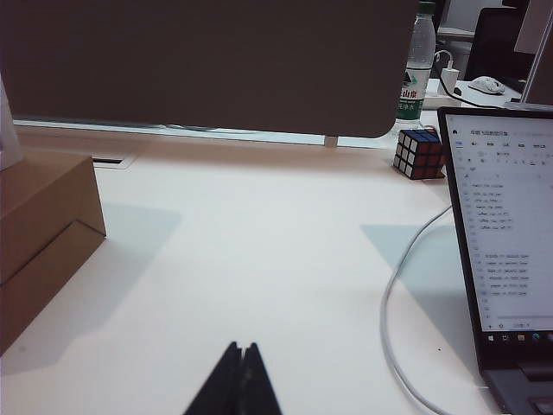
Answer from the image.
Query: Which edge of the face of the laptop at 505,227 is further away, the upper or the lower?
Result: the upper edge
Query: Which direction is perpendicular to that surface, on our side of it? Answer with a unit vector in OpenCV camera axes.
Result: (0.07, -0.30, -0.95)
